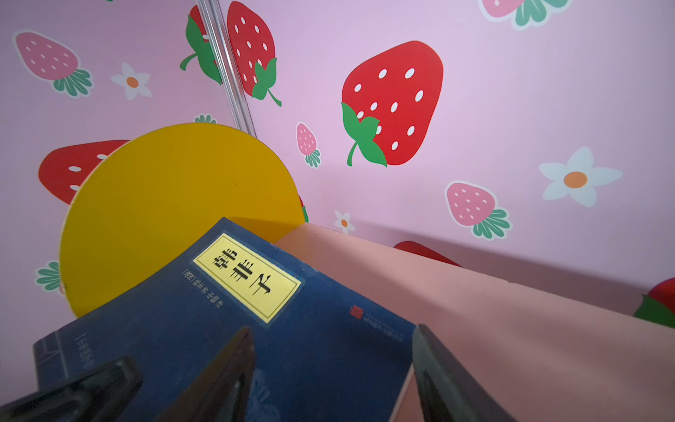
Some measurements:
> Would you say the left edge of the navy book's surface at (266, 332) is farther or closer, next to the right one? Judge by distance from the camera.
farther
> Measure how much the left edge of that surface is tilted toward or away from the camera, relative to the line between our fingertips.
6 degrees away
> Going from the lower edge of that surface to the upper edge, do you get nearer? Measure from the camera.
no
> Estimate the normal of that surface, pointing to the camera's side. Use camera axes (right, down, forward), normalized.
(-0.09, -0.78, -0.61)
